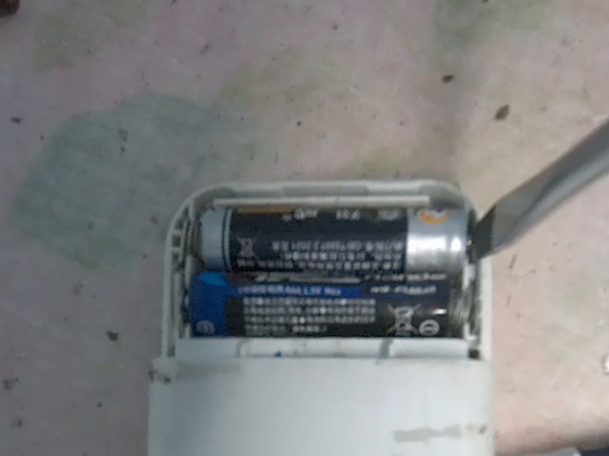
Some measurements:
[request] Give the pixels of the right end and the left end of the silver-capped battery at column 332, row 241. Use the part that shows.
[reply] column 468, row 243 and column 198, row 239
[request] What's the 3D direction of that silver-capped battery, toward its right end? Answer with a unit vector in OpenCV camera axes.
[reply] (0.99, 0.01, -0.11)
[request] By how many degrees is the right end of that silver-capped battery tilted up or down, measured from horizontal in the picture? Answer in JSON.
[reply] {"direction": "down", "degrees": 1}
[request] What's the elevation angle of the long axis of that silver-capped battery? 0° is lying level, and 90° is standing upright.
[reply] 4 deg
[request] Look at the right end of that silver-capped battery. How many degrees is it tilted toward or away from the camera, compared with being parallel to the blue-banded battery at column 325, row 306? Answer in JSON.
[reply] {"direction": "toward", "degrees": 2}
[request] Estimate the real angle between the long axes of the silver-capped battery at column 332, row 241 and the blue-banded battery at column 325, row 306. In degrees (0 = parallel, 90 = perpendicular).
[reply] 2 deg
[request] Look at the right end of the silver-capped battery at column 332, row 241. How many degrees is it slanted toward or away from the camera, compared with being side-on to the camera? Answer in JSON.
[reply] {"direction": "toward", "degrees": 4}
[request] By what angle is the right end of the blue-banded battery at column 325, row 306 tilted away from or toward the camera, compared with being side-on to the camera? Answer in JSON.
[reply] {"direction": "toward", "degrees": 2}
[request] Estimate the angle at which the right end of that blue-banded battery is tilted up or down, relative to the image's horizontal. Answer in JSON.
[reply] {"direction": "down", "degrees": 1}
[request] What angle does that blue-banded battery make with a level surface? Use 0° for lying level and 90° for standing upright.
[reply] 6 deg
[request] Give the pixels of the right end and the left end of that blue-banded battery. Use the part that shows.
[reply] column 465, row 309 and column 187, row 304
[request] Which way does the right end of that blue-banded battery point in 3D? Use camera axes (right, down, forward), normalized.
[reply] (1.00, 0.01, -0.07)
